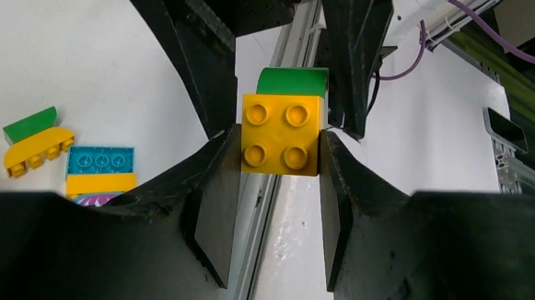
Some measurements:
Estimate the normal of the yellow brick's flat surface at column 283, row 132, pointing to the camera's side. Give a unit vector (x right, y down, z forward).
x=-0.22, y=0.08, z=-0.97
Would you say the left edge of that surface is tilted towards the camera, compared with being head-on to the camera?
no
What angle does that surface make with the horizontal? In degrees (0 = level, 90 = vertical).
47 deg
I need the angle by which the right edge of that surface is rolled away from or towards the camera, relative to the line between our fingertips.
towards by 8 deg
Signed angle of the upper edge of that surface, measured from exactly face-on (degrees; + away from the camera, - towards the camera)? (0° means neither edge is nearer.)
-2
